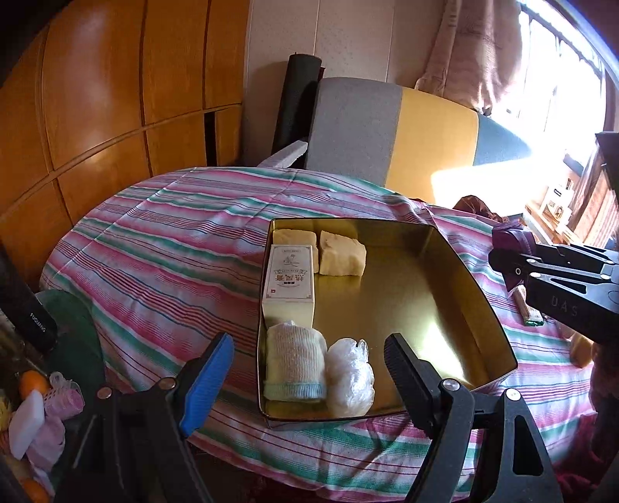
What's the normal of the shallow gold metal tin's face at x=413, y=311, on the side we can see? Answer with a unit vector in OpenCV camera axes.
[0.07, -0.77, -0.63]
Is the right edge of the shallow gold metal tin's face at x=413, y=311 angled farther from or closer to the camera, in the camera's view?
farther from the camera
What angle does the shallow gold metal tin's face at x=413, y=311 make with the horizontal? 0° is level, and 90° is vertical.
0°
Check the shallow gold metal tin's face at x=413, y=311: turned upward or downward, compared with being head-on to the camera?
upward
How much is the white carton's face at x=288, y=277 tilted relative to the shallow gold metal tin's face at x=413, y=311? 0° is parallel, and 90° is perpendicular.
3°
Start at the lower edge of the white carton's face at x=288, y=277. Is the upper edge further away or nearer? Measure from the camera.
further away
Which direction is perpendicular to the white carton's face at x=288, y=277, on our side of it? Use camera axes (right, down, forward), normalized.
[0.03, -0.80, -0.59]
